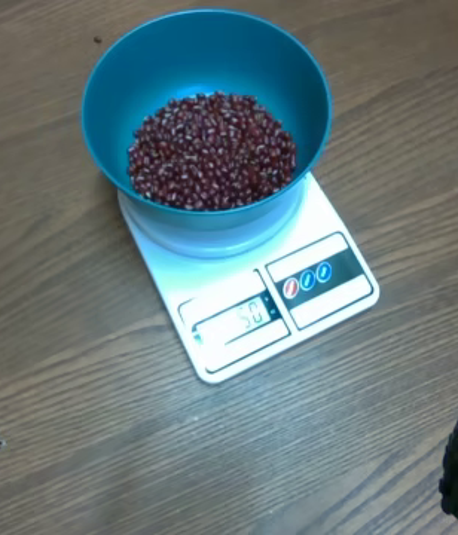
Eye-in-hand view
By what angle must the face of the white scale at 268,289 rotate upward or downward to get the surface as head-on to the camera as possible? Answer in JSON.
{"turn": "down", "degrees": 14}
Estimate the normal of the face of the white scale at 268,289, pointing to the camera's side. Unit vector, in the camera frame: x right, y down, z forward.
(0.05, -0.28, -0.96)
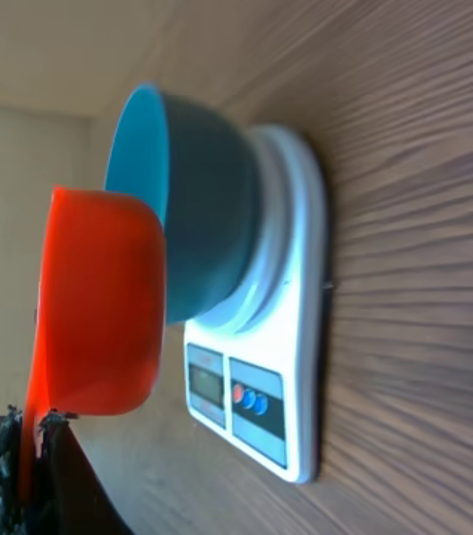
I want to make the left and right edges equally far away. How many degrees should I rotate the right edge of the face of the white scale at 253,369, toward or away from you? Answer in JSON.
{"turn": "away", "degrees": 60}
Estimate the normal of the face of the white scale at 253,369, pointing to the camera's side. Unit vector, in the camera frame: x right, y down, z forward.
(-0.88, -0.01, -0.47)
